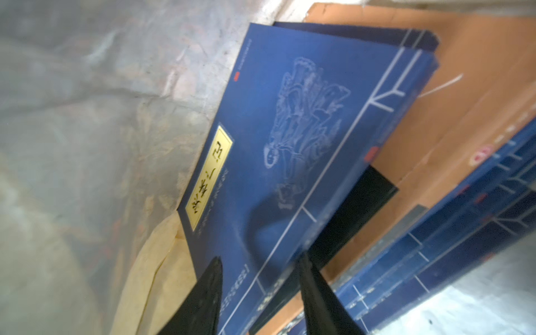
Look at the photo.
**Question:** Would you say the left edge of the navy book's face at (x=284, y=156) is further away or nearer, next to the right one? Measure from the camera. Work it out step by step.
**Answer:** Normal (right, down, forward): x=-0.70, y=-0.12, z=-0.70
Result: Further away

